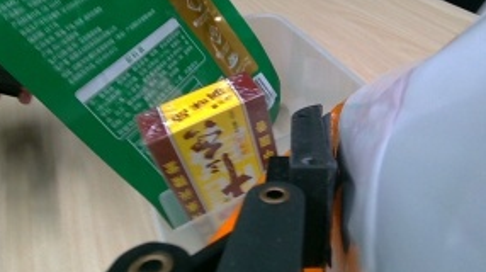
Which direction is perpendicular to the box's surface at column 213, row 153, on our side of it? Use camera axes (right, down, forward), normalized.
x=0.39, y=0.60, z=-0.70
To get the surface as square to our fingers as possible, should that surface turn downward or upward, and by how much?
turn it up by 21 degrees
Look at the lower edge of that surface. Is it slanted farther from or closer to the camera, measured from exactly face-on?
farther
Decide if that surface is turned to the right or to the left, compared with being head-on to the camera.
right
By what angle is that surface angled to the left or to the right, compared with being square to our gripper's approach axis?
right by 30 degrees
